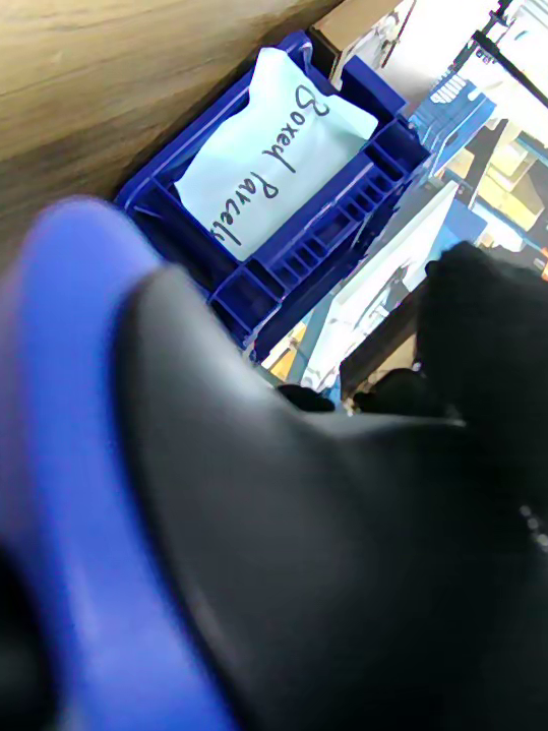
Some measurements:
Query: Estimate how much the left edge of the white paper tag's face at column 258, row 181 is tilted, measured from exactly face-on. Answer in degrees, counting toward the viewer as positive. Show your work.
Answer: Normal (right, down, forward): (0.10, -0.08, -0.99)
Result: 4
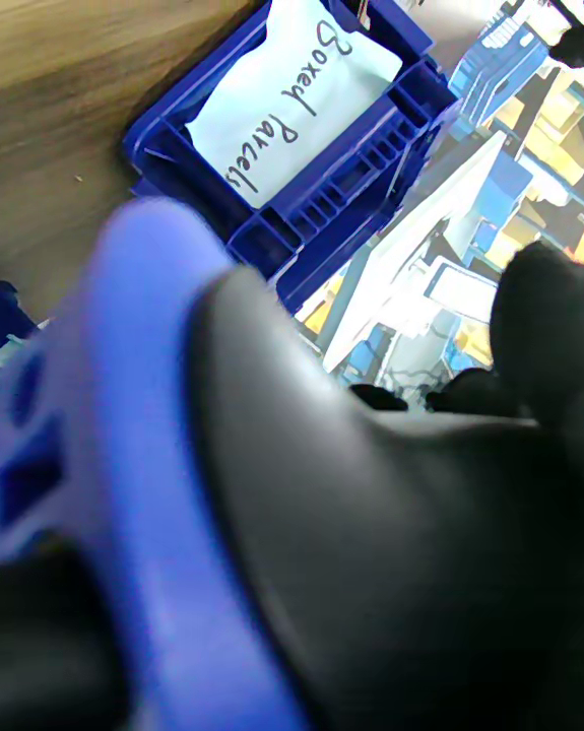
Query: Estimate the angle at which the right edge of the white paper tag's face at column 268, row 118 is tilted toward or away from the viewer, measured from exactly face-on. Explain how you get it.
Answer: Normal (right, down, forward): (0.05, 0.03, -1.00)
Result: away by 1 degree
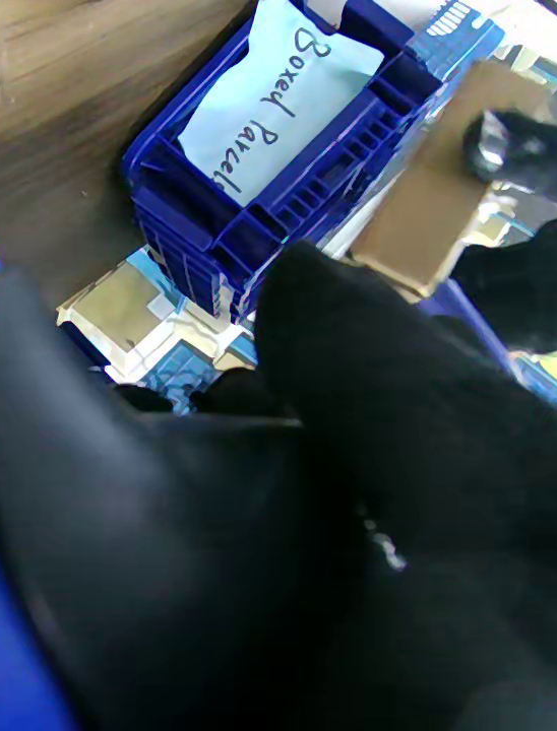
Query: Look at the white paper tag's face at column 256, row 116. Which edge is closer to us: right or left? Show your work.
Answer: Normal (right, down, forward): (0.19, 0.02, -0.98)
Result: left
